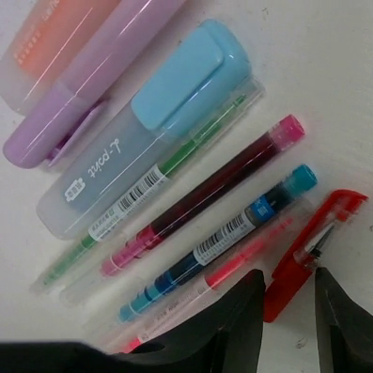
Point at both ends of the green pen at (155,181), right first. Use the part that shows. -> (261,86) and (33,291)
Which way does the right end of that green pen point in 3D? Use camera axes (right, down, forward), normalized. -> (0.66, -0.59, -0.47)
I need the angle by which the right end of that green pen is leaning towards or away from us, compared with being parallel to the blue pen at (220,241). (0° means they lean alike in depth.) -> Towards us by 1°.
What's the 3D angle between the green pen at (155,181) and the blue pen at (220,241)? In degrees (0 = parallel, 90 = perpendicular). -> 1°.
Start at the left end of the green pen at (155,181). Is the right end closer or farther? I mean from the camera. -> Closer.
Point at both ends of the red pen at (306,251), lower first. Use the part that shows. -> (260,317) and (352,186)
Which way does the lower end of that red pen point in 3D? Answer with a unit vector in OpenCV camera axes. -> (-0.45, 0.83, 0.34)
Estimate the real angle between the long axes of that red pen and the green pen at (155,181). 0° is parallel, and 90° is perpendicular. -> 20°.
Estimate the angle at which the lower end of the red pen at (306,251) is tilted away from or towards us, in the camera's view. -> Away from us by 20°.
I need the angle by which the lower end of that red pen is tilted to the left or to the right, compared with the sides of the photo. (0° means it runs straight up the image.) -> To the left by 35°.
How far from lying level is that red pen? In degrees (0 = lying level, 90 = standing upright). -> 3°.
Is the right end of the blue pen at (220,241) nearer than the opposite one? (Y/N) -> Y
